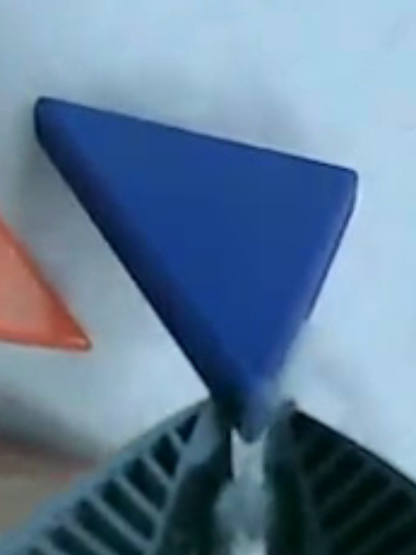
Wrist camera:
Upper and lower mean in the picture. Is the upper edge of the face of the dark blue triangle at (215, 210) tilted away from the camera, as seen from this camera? Yes
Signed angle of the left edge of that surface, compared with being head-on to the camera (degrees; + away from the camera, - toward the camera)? -9
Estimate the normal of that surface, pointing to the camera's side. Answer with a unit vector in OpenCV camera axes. (0.10, -0.64, -0.76)
